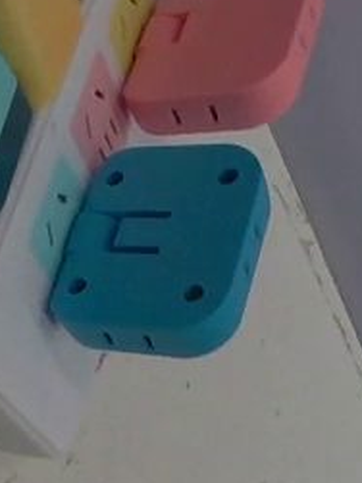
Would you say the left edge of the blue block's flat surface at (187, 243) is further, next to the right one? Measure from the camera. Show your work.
Normal (right, down, forward): x=-0.25, y=-0.59, z=-0.77
Result: yes
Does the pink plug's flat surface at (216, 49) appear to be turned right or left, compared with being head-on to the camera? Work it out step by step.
Normal (right, down, forward): x=-0.28, y=-0.61, z=-0.74
Result: left
